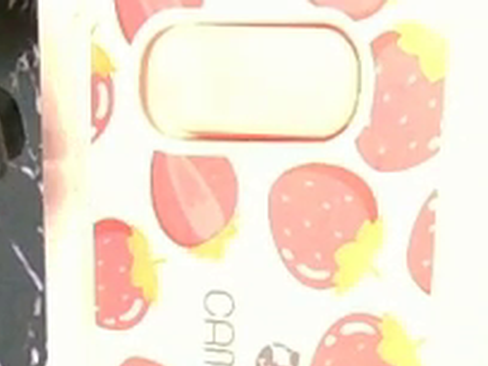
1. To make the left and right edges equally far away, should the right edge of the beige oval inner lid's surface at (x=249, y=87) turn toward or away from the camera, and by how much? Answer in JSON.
{"turn": "away", "degrees": 35}
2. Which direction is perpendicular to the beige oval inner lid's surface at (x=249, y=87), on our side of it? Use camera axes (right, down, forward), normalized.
x=-0.58, y=-0.07, z=-0.81
